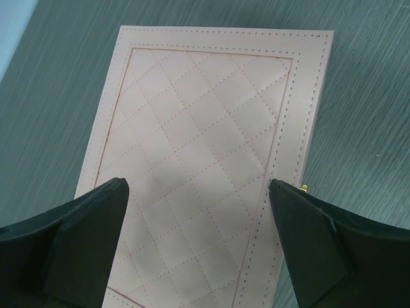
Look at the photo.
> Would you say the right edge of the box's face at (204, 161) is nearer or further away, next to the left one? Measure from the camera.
Nearer.
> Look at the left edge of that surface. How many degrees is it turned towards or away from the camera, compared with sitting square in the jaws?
23 degrees away from the camera.
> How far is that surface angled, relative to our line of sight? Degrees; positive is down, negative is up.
-7
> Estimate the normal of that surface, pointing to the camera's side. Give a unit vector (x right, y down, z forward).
x=-0.38, y=-0.13, z=-0.91
